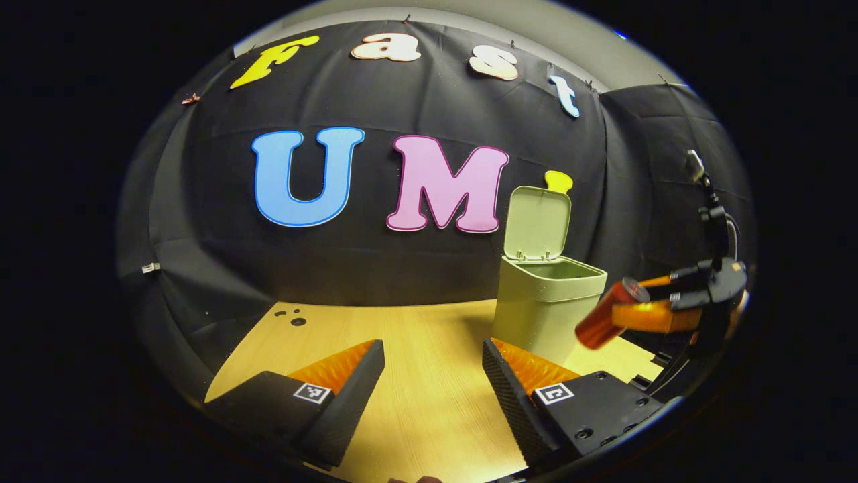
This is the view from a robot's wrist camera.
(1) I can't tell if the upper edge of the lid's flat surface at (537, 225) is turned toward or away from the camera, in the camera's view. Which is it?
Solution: toward
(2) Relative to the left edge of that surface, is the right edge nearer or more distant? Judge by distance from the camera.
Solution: more distant
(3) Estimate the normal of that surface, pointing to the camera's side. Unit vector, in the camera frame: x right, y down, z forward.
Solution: (0.15, 0.23, -0.96)
